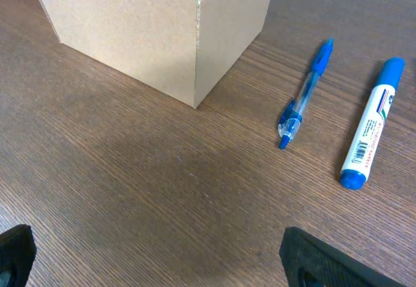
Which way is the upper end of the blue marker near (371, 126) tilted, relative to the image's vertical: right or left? Right.
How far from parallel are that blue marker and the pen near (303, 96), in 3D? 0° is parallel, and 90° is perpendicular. 2 deg.
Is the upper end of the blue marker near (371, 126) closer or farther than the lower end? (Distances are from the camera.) Farther.
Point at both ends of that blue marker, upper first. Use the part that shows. (397, 57) and (348, 188)
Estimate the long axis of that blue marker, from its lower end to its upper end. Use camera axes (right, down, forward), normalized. (0.50, -0.72, 0.48)
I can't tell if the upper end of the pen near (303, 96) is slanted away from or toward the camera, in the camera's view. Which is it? Away from the camera.
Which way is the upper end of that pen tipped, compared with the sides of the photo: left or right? Right.
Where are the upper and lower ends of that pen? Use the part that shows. (332, 38) and (277, 147)
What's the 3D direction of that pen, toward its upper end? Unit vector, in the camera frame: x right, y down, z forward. (0.48, -0.74, 0.47)
